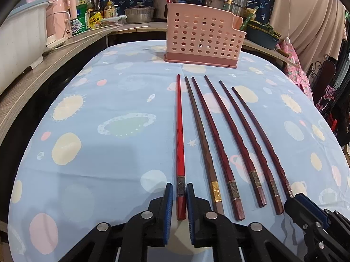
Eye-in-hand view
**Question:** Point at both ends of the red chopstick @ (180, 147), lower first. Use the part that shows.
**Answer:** (181, 220) and (178, 74)

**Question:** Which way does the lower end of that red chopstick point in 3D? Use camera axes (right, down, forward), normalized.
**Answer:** [0.00, 0.75, -0.66]

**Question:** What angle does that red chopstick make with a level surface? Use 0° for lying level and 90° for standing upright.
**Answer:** 0 deg

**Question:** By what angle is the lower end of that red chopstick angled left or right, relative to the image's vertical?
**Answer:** 1 deg right

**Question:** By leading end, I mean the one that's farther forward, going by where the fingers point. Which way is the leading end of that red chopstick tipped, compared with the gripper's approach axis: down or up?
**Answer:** up

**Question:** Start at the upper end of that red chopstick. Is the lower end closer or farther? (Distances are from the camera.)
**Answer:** closer

